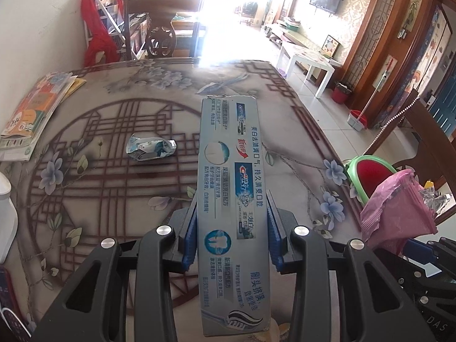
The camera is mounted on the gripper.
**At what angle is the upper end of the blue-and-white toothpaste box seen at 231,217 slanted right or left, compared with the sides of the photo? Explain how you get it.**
Ends: upper 226,95; lower 238,335
Result: Left by 3°.

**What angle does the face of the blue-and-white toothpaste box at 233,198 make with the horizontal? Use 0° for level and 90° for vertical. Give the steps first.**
Normal (right, down, forward): (0.13, -0.25, -0.96)
Up: (0.15, -0.55, -0.82)
Result: 19°.

